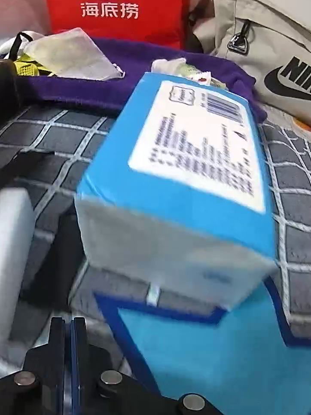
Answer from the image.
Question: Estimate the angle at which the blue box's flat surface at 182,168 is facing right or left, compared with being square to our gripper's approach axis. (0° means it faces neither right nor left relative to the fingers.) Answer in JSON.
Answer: {"direction": "left", "degrees": 9}

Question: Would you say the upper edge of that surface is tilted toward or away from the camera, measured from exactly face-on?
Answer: Away

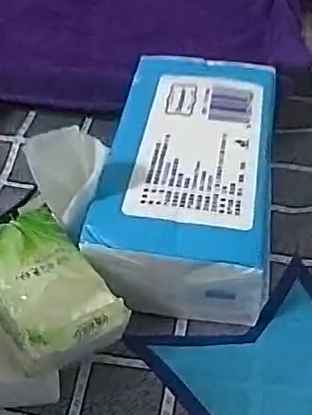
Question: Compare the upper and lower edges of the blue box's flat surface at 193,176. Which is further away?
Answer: The upper edge

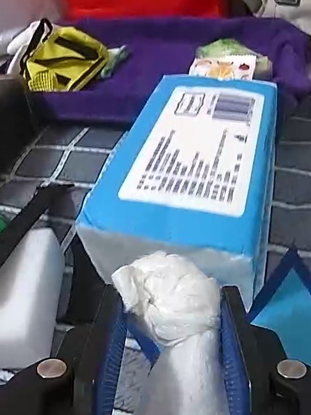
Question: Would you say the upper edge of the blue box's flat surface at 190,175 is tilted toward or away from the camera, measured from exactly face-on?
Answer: Away

